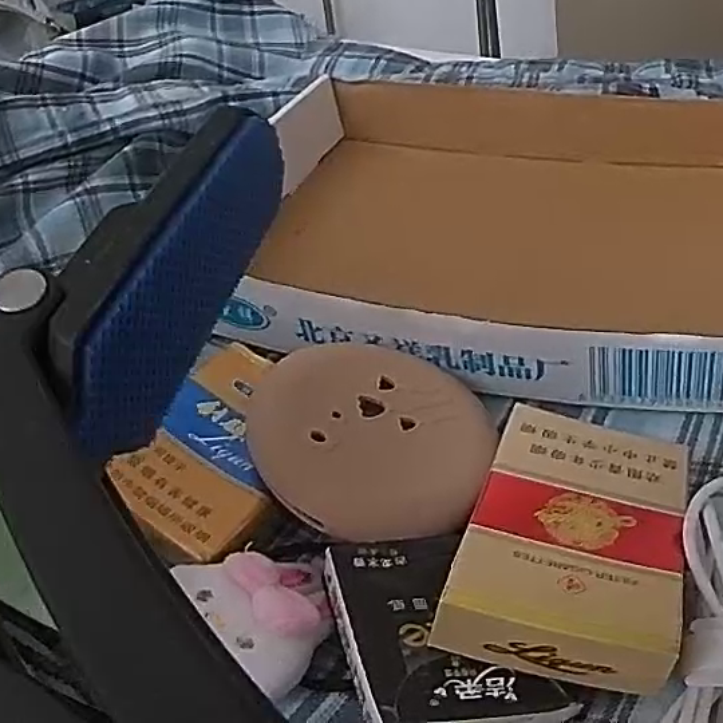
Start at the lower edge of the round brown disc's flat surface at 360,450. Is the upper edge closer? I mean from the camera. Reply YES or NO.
NO

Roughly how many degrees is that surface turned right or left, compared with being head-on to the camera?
Right by 4 deg.

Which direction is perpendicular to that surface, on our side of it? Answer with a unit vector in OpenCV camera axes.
(0.07, -0.67, -0.74)

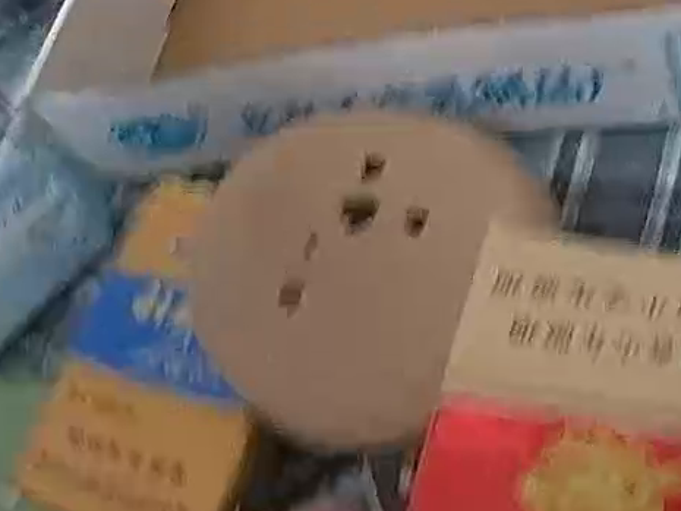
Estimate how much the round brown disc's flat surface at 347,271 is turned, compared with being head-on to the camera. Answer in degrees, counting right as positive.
-14

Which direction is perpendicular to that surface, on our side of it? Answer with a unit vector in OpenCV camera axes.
(-0.21, -0.50, -0.84)

